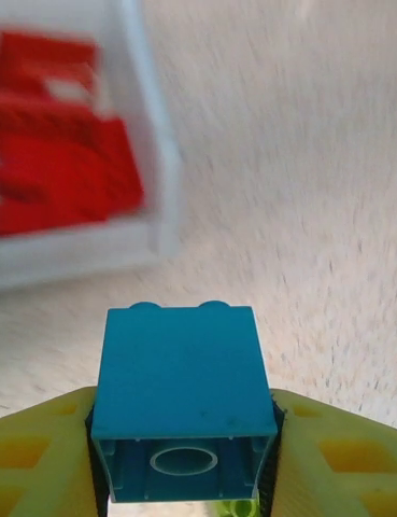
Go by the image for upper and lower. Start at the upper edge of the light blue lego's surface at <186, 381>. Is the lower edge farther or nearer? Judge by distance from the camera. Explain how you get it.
Normal (right, down, forward): [0.00, -0.77, -0.64]
Result: Nearer.
